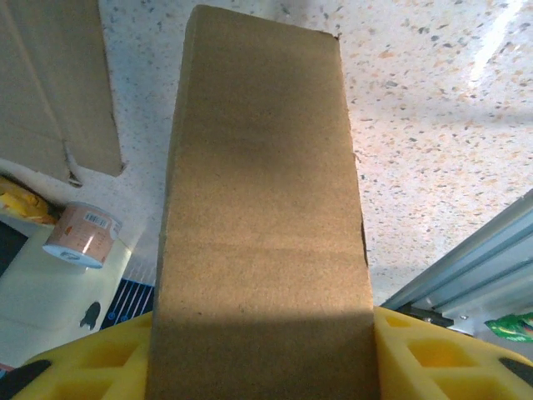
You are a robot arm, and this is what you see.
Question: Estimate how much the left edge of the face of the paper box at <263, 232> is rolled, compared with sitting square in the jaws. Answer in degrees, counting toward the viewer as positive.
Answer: 16

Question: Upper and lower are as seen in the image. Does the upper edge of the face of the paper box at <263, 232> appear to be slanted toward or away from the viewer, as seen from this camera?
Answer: Away

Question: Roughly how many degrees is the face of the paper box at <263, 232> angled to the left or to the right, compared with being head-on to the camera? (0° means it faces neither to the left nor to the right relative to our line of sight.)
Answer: Right by 15°

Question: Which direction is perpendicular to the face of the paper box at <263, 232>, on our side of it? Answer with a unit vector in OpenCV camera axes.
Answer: x=0.26, y=-0.37, z=-0.89

